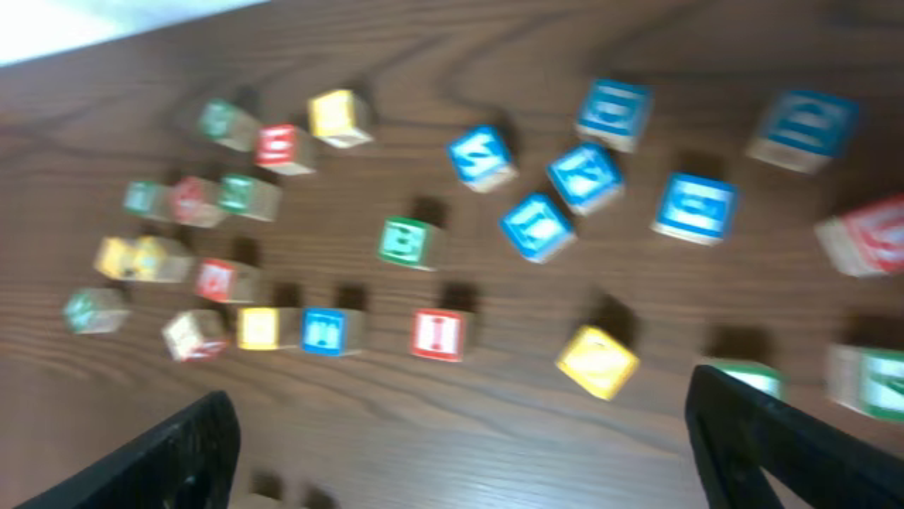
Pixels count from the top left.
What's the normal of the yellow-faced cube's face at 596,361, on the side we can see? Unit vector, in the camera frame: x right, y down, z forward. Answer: [-0.34, -0.10, -0.94]
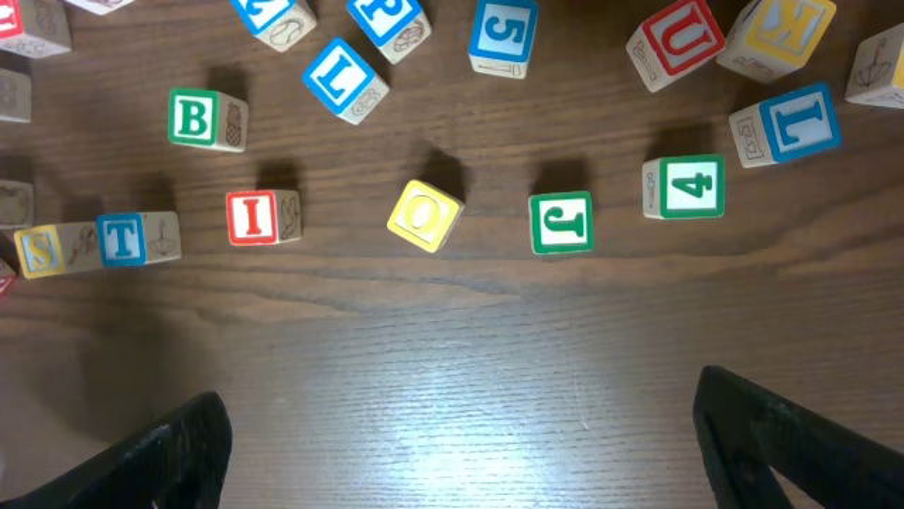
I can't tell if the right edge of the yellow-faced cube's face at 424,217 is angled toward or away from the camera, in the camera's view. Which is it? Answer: toward
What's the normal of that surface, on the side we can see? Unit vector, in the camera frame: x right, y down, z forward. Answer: [-0.15, 0.12, -0.98]
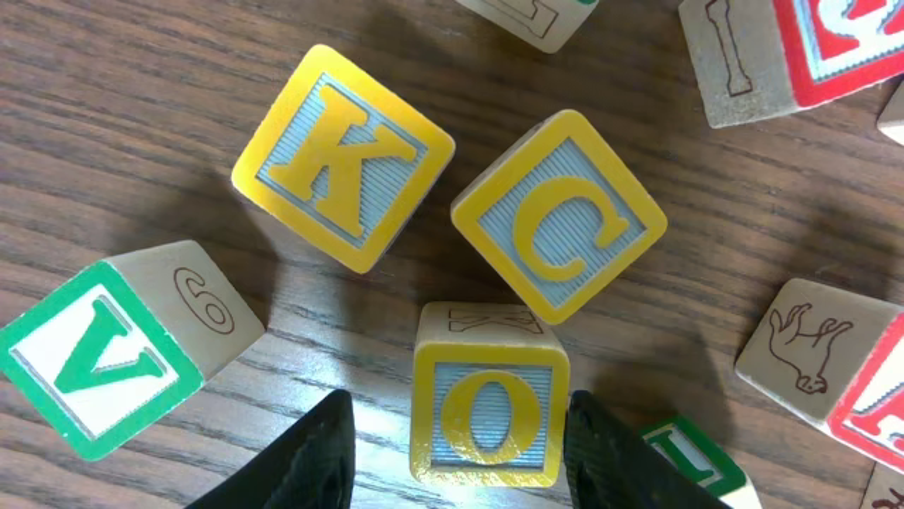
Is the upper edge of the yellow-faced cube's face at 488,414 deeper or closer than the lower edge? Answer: closer
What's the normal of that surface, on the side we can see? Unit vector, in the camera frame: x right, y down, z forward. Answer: [0.01, 0.09, -1.00]
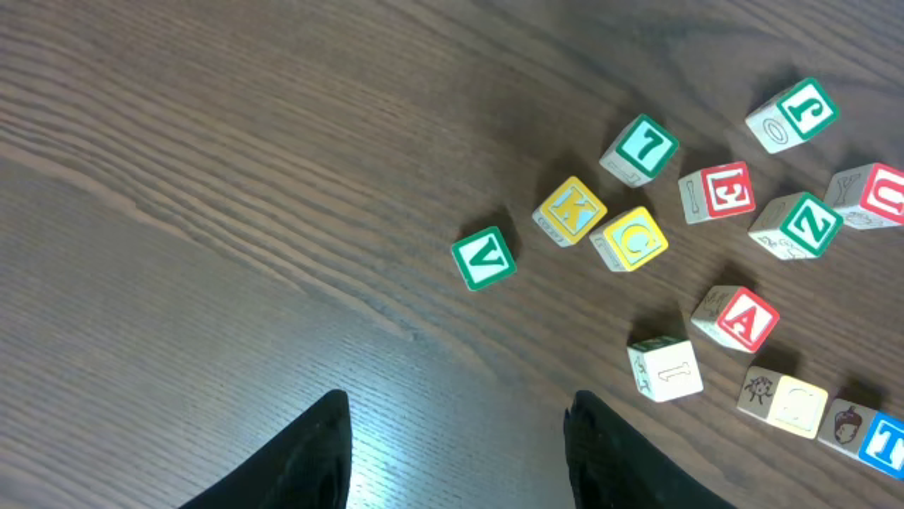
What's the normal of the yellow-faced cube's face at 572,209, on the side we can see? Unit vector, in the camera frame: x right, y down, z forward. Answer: [0.00, -0.04, -1.00]
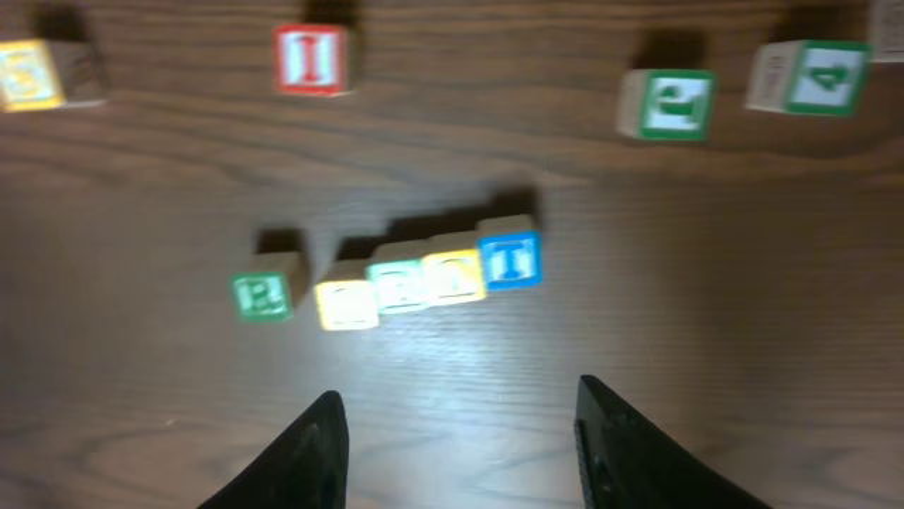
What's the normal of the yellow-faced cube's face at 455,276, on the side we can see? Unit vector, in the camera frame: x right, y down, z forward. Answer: [-0.02, 0.38, -0.93]
